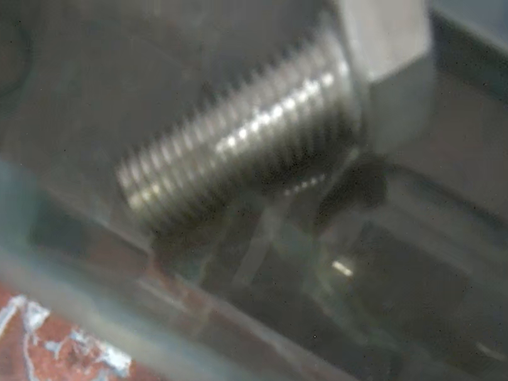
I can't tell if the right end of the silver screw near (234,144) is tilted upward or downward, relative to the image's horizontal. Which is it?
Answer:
Upward
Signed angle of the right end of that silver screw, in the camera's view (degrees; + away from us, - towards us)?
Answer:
-3
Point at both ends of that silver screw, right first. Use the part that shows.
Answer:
(355,70) and (129,207)
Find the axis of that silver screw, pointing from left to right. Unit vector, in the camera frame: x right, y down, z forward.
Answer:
(0.90, -0.43, -0.05)
